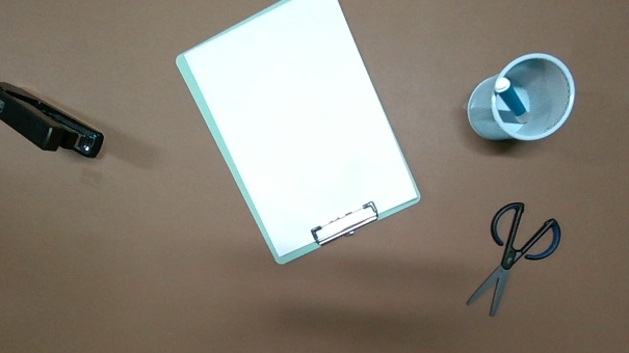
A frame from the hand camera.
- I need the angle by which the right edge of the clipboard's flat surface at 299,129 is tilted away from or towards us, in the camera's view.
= 7 degrees towards us.
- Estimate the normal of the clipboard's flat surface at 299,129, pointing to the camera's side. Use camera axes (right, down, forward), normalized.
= (-0.09, 0.00, -1.00)
